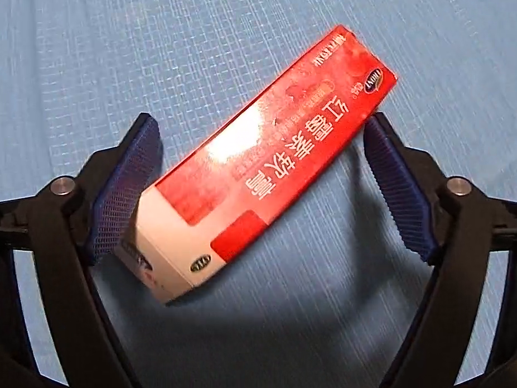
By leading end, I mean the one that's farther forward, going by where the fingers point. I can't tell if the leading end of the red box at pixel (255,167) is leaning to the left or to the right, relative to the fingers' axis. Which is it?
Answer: to the right
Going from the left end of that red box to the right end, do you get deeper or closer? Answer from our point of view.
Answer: deeper
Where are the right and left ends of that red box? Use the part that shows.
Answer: (368,47) and (134,274)
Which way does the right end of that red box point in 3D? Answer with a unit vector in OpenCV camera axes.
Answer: [0.69, -0.71, 0.10]
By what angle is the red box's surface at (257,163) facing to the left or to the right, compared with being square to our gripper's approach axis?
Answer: to the right by 9 degrees
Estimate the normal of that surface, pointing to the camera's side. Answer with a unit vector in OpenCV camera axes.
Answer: [0.12, -0.03, -0.99]
